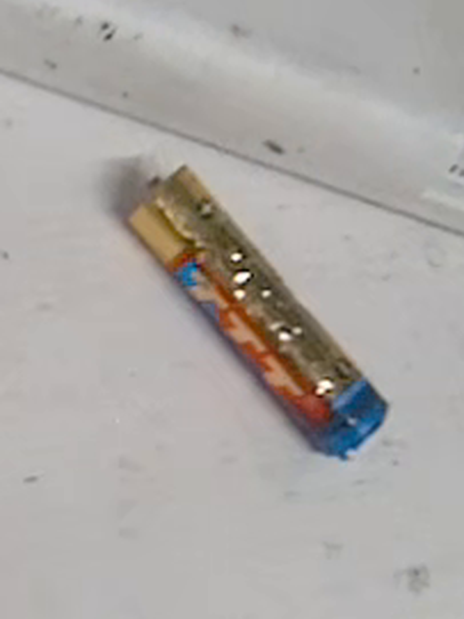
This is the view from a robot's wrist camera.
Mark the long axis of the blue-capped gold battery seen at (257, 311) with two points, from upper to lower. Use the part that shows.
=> (153, 186) and (364, 440)
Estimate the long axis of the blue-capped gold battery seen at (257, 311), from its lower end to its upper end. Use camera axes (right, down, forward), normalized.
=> [-0.64, -0.76, -0.03]
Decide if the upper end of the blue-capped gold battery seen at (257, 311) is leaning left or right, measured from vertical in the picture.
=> left
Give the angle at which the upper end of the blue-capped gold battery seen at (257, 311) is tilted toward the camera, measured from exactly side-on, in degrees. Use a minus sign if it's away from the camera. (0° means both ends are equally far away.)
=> 3
